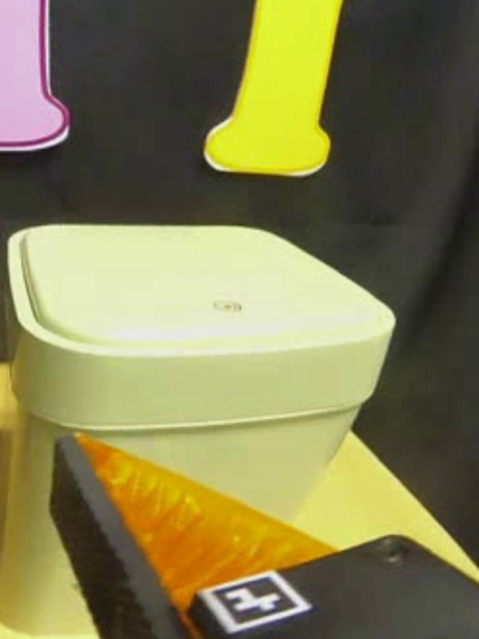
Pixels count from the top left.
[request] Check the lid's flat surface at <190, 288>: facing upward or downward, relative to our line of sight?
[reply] Upward.
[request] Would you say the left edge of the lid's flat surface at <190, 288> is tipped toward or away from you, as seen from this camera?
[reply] Toward me.
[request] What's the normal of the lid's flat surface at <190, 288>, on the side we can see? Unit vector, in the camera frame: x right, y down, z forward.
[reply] x=0.15, y=-0.90, z=-0.40
